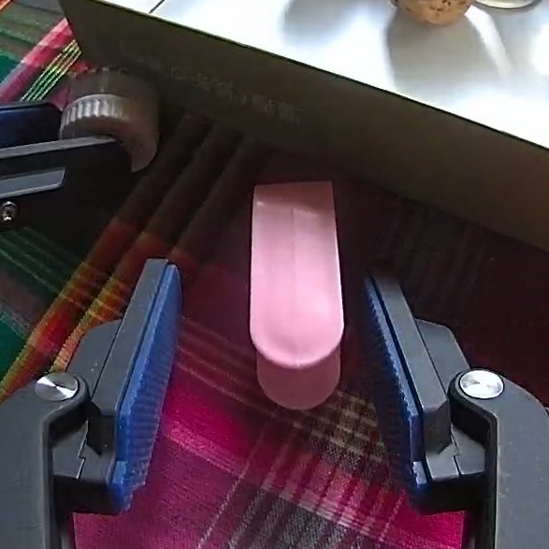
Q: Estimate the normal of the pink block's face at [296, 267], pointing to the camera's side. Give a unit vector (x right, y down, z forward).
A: (-0.08, -0.53, -0.84)
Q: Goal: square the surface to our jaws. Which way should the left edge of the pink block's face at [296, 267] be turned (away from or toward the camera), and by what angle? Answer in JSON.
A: {"turn": "toward", "degrees": 6}
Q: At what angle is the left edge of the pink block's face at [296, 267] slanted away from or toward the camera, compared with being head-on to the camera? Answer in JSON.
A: {"direction": "away", "degrees": 3}
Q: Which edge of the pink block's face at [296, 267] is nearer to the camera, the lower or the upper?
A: The lower edge.
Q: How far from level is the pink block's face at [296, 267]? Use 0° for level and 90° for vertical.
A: 7°.
